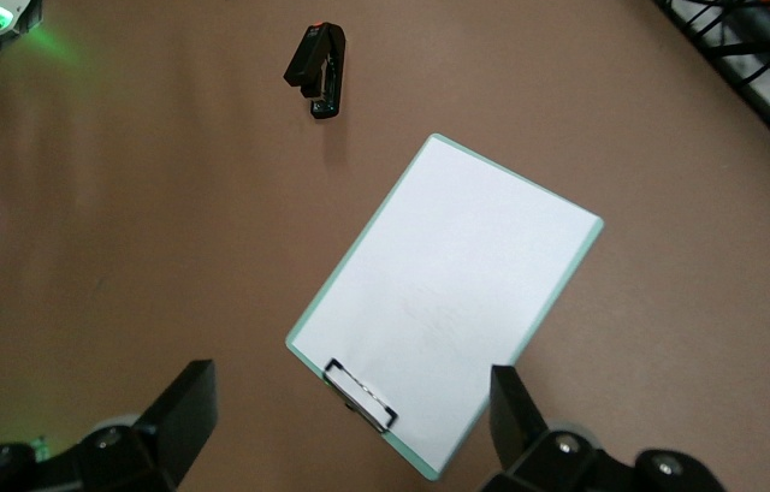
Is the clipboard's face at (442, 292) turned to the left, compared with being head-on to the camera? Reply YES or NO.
YES

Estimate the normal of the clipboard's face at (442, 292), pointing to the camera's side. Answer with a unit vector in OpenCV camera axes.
(-0.34, -0.26, -0.90)

